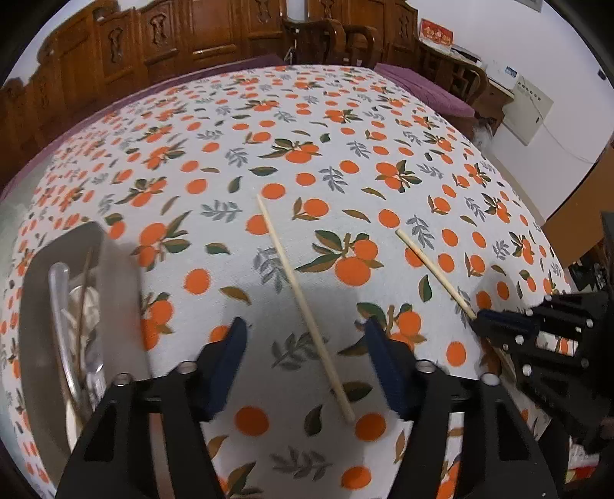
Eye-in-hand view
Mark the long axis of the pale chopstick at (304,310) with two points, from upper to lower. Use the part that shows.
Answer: (258,195) and (353,422)
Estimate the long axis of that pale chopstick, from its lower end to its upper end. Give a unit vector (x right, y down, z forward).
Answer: [-0.38, -0.81, 0.44]
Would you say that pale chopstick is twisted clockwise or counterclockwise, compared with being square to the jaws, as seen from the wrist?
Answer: CCW
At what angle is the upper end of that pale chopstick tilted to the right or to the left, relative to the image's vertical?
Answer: left by 23 degrees
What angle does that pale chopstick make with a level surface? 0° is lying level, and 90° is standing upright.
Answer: 0 degrees
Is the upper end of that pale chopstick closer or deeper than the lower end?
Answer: deeper
